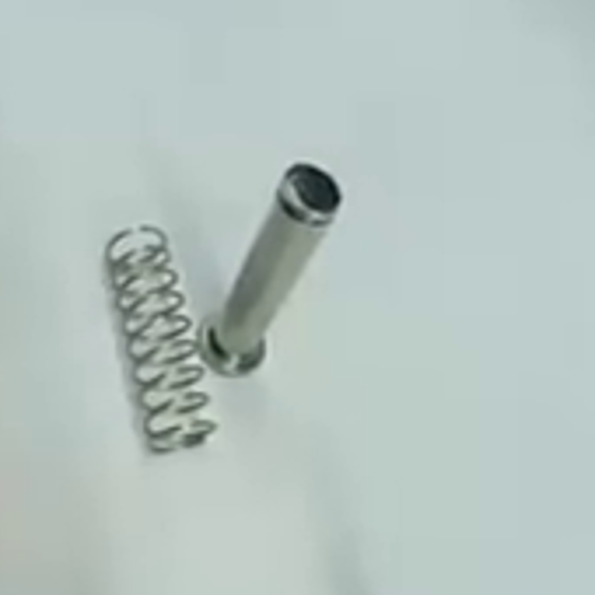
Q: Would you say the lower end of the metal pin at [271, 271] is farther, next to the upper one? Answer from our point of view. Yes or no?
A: yes
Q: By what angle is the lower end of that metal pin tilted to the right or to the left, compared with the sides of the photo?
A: left by 29°
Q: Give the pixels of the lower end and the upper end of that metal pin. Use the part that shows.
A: [214, 370] and [323, 171]
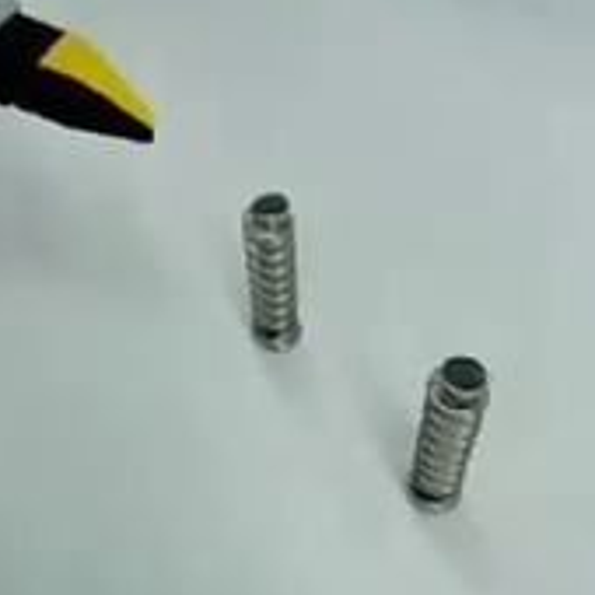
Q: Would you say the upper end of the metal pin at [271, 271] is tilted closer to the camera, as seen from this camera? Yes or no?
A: yes
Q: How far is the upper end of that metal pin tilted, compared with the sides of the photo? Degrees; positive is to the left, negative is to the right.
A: 4
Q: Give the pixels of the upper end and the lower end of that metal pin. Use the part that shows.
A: [265, 194] and [277, 349]
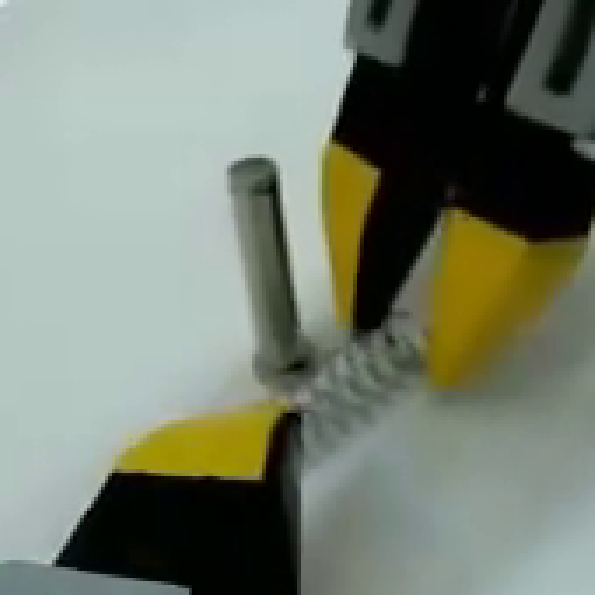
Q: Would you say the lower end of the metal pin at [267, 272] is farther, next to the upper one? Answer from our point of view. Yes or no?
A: yes
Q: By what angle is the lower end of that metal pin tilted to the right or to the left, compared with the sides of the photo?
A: right by 10°
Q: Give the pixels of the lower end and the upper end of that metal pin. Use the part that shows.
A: [289, 385] and [251, 158]
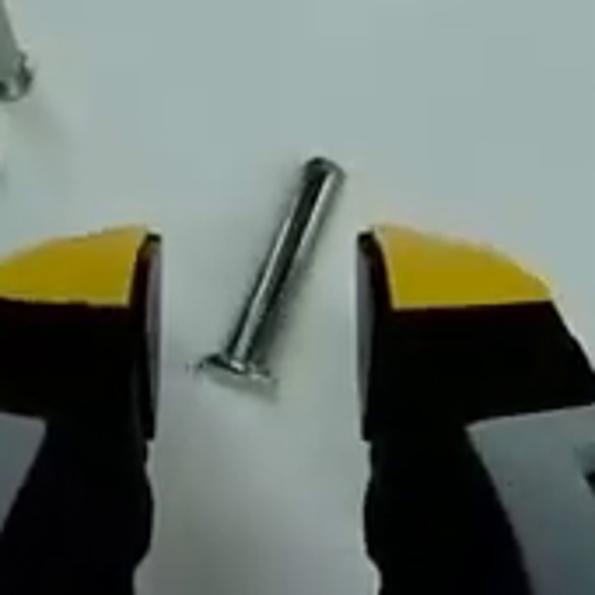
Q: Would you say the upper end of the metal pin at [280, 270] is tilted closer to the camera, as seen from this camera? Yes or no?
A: no
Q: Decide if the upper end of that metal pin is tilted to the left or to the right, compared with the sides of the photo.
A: right
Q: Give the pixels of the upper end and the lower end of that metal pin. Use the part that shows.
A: [326, 159] and [231, 378]
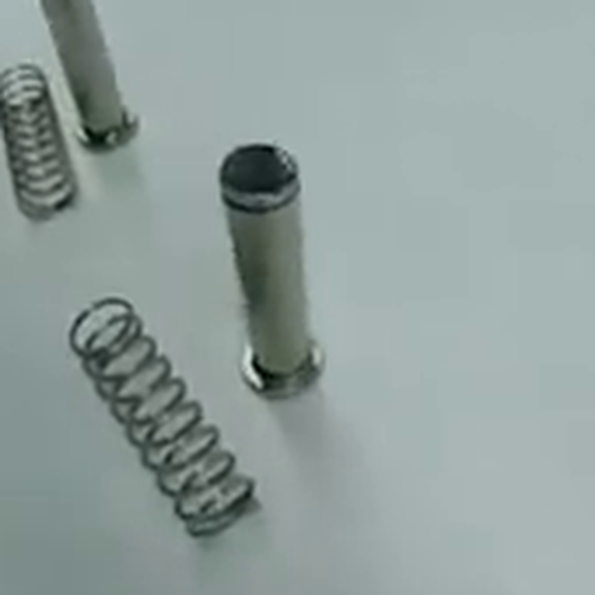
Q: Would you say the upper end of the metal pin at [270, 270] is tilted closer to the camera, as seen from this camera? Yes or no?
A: yes
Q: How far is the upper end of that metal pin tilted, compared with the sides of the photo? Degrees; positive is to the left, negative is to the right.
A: 6
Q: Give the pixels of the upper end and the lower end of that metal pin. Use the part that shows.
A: [257, 143] and [283, 397]
